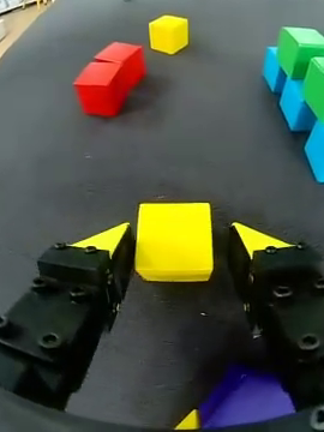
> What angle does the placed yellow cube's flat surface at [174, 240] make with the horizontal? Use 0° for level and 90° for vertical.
3°
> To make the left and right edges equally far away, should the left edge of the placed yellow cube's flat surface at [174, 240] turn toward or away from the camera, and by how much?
turn it 4° toward the camera
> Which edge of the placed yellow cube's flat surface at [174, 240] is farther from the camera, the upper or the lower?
the upper edge
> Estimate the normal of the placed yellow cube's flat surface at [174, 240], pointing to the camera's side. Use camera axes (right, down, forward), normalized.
[-0.11, -0.37, -0.92]
